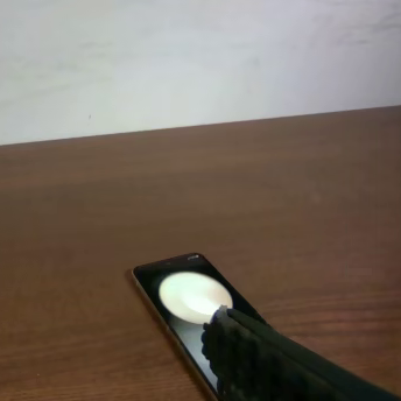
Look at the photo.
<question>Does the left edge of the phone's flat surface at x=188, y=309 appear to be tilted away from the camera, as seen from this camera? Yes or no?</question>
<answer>no</answer>
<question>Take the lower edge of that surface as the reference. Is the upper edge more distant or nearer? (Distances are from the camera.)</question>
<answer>more distant</answer>
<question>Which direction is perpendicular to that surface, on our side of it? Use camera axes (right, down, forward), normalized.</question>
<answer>[0.13, -0.83, -0.54]</answer>
